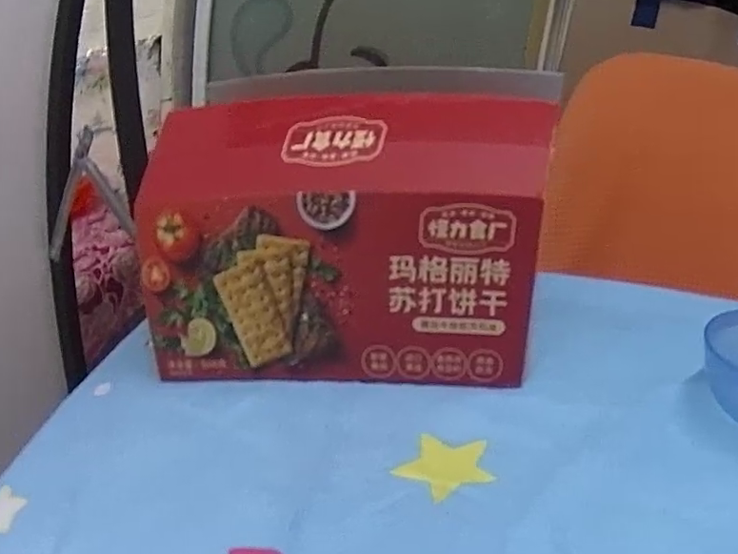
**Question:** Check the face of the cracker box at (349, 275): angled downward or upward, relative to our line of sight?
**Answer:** Downward.

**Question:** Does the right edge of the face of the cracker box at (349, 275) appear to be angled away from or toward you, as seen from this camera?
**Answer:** Toward me.

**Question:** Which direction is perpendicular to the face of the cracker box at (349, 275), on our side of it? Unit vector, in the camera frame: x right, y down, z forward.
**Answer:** x=-0.24, y=0.36, z=-0.90

